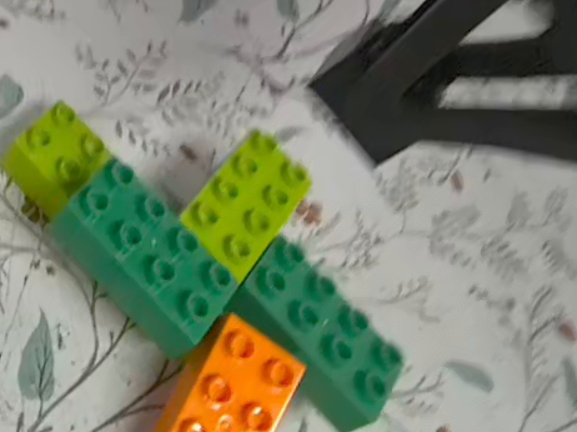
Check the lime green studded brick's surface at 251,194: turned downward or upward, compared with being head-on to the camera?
Upward.
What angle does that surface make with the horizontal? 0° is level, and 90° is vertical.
3°.
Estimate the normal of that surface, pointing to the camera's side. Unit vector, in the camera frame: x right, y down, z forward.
x=0.52, y=-0.46, z=-0.72
